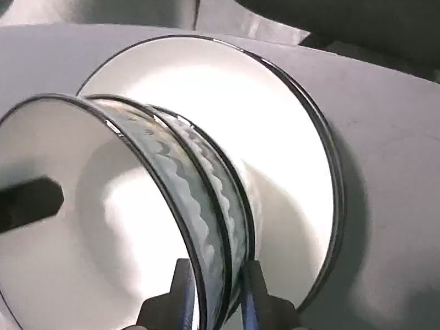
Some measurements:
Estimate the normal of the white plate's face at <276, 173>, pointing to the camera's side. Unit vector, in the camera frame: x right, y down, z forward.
x=-0.37, y=0.00, z=-0.93

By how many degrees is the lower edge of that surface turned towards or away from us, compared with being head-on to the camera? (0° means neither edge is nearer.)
Away from us by 2 deg

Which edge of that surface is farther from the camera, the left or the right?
The left edge

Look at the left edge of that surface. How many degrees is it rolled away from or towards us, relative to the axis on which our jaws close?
Away from us by 23 deg

